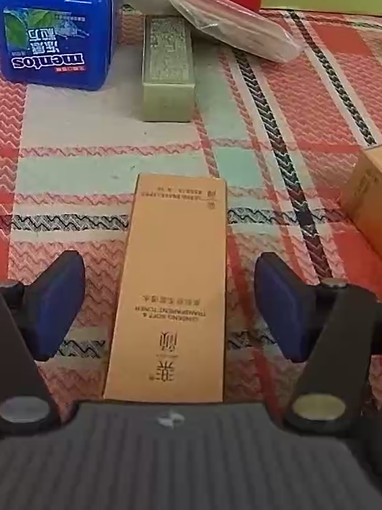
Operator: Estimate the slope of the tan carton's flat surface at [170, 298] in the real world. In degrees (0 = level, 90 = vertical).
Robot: 3°
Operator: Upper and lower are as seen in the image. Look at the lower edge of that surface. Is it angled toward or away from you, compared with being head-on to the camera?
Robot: Toward me
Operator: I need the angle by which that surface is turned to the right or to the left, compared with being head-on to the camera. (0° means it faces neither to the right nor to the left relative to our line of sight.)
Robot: To the right by 3°
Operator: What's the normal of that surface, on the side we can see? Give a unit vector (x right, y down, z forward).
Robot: [0.07, -0.54, -0.84]
